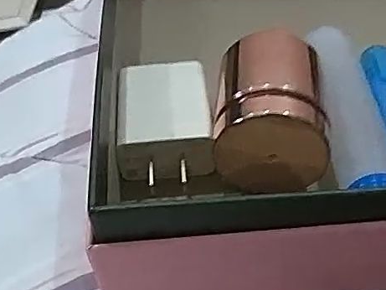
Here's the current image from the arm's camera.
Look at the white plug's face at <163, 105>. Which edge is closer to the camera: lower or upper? lower
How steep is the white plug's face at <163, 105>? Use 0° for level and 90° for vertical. 3 degrees
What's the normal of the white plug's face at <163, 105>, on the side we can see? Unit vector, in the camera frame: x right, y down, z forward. (-0.04, -0.69, -0.73)
